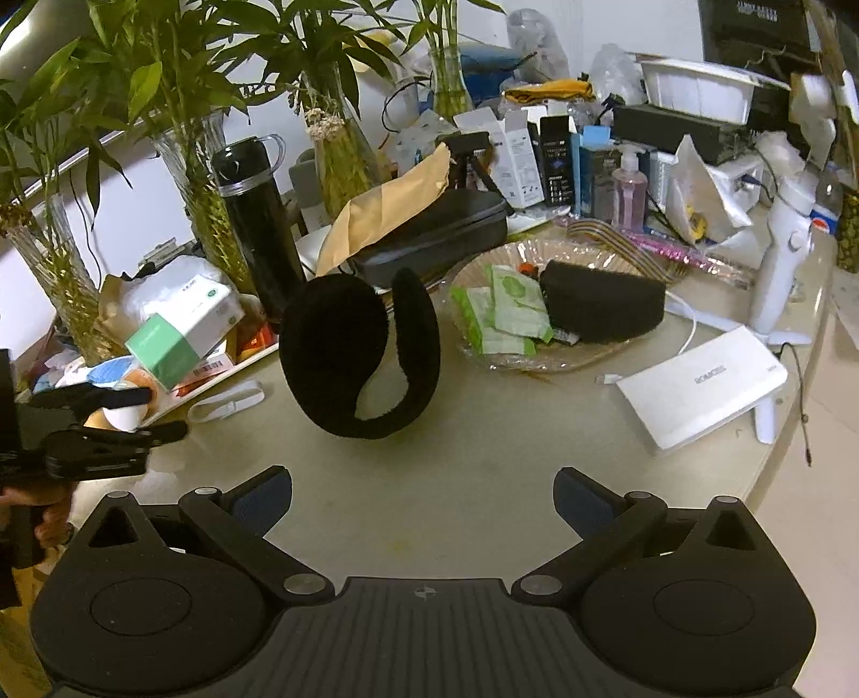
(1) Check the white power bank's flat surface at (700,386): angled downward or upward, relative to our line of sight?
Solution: upward
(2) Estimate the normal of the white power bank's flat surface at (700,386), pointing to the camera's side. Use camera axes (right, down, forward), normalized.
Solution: [-0.30, -0.68, -0.67]
